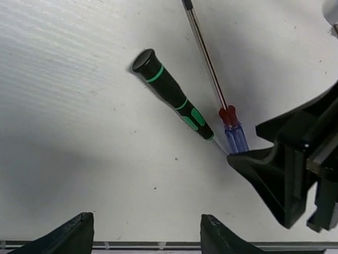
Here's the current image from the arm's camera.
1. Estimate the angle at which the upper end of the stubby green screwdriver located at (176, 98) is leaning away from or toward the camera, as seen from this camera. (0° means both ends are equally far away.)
Toward by 36 deg.
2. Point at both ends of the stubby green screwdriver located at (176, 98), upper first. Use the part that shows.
(138, 56) and (212, 138)
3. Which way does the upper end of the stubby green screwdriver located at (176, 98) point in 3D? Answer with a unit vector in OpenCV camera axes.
(-0.57, -0.54, -0.61)
